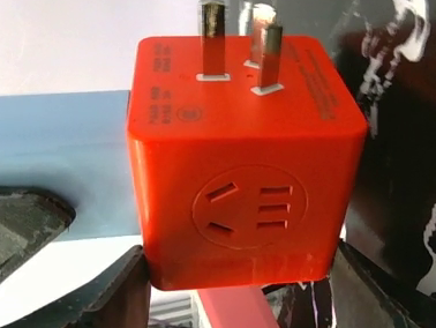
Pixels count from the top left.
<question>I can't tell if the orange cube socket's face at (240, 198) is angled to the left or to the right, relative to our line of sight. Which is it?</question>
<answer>right</answer>
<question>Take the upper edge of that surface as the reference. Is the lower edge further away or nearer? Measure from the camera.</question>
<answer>further away</answer>
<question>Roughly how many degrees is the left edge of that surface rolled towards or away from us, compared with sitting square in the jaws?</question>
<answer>towards by 7 degrees</answer>
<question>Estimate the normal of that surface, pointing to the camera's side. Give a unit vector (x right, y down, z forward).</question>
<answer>(0.08, 0.58, -0.81)</answer>
